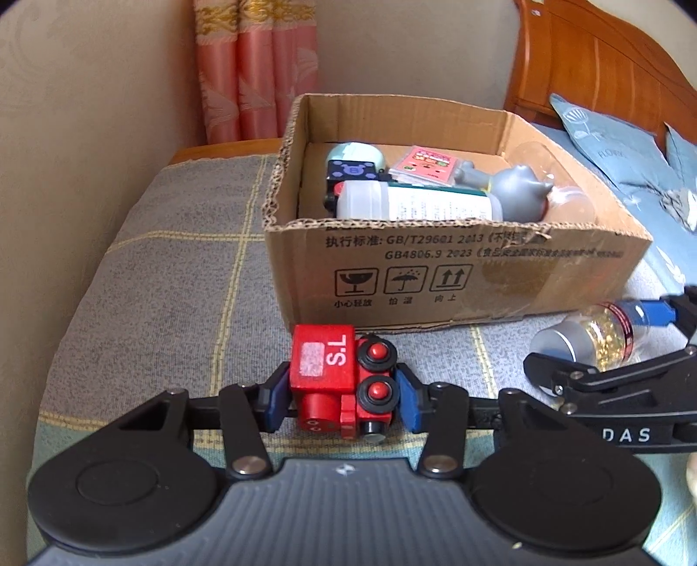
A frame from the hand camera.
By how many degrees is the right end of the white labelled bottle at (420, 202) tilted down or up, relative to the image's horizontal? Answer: 4° down.
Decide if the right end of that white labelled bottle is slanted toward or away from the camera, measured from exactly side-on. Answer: Away from the camera.
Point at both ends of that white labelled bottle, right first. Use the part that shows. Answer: (502, 210) and (337, 199)
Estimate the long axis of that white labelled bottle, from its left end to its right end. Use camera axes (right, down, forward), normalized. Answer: (0.99, -0.01, 0.11)
